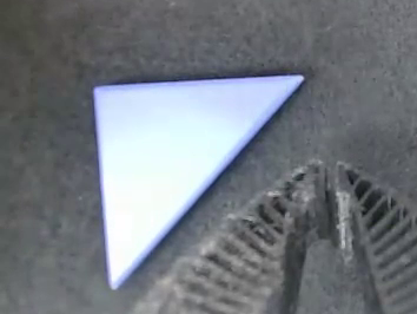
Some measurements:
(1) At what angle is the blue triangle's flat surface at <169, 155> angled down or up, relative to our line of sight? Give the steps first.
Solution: Normal (right, down, forward): [-0.21, 0.07, -0.98]
Result: down by 4°
